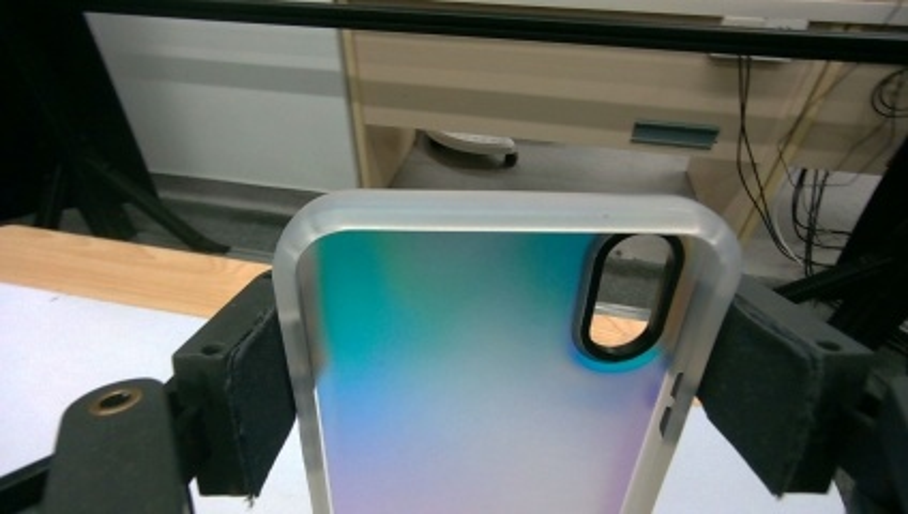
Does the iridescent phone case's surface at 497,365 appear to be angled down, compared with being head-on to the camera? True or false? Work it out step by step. Normal (right, down, forward): x=0.07, y=0.43, z=-0.90
Result: True.
